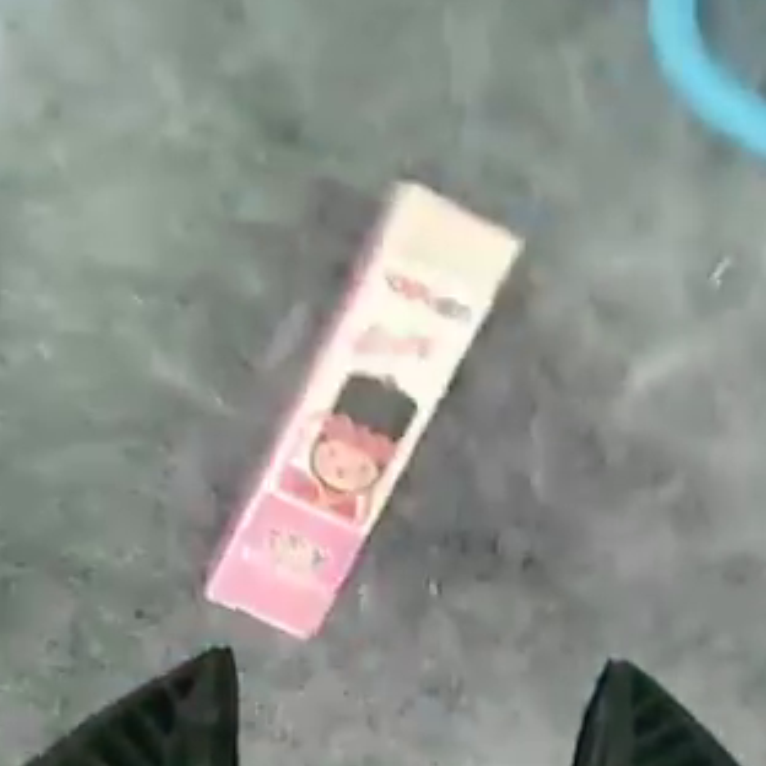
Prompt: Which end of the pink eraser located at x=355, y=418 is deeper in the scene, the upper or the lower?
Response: The lower end

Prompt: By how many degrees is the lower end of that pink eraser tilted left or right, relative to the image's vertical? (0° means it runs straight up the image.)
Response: 27 deg left

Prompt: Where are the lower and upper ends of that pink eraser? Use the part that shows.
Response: x=251, y=621 and x=463, y=207

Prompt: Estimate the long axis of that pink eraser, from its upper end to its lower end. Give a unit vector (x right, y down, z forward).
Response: (-0.45, 0.88, 0.16)

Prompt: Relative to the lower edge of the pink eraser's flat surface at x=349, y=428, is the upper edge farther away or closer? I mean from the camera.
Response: Closer

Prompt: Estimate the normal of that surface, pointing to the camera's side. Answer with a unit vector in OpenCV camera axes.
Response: (0.05, 0.20, -0.98)

